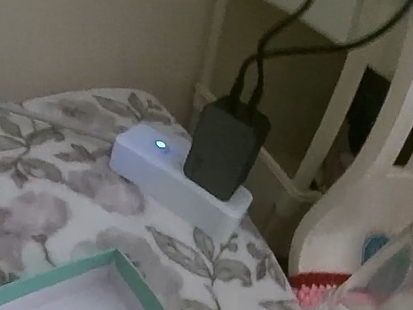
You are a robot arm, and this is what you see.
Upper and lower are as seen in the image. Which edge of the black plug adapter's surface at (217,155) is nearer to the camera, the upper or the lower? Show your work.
Normal (right, down, forward): (-0.38, 0.36, -0.85)
Result: The upper edge.
